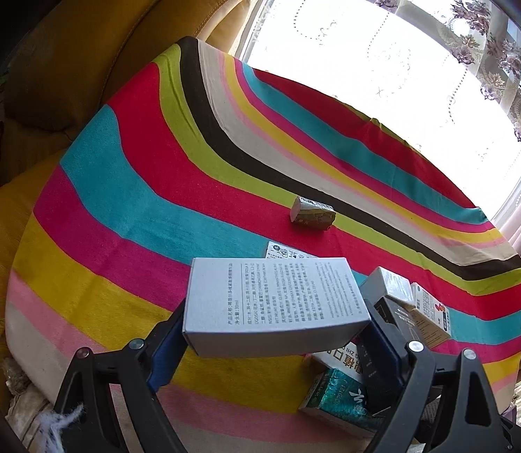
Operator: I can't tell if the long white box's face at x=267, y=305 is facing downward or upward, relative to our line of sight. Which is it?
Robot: Up.
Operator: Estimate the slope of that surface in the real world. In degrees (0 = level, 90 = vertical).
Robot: 15 deg.
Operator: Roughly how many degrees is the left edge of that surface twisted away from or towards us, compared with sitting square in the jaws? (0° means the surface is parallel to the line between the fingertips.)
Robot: 5 deg towards.
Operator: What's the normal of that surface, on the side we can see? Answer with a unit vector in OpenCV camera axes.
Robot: [0.05, -0.79, -0.61]
